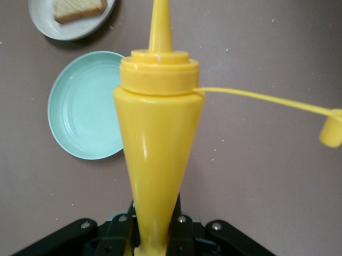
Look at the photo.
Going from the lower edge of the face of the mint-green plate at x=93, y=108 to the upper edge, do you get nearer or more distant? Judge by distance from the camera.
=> More distant.
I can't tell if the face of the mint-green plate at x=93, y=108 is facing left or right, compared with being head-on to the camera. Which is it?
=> Left.
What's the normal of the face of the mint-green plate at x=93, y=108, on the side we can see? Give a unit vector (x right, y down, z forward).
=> (-0.22, -0.14, -0.96)
